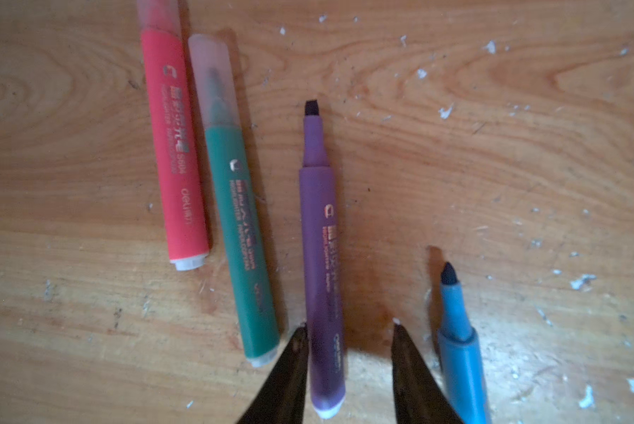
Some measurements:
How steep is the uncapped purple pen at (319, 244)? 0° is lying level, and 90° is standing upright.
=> 3 deg
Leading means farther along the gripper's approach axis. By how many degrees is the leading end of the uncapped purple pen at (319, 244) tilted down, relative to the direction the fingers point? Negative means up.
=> -64
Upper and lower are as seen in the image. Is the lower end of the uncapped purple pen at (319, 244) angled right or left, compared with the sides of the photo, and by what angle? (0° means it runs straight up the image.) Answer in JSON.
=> {"direction": "right", "degrees": 3}
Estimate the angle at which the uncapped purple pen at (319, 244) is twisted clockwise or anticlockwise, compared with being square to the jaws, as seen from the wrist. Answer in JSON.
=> {"direction": "anticlockwise", "degrees": 4}
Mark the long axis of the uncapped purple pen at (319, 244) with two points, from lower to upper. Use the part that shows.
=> (330, 418) and (311, 99)
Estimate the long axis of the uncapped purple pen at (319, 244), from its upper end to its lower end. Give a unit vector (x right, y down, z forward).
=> (0.06, 1.00, 0.03)
